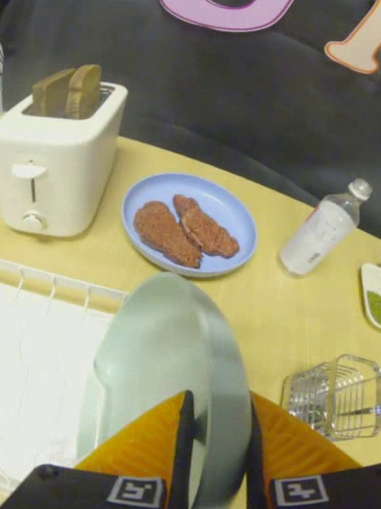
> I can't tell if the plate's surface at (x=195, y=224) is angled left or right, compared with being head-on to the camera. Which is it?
right
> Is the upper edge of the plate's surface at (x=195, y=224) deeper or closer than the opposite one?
deeper
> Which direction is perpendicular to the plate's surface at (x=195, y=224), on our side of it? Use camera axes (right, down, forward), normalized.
[0.24, -0.59, -0.77]
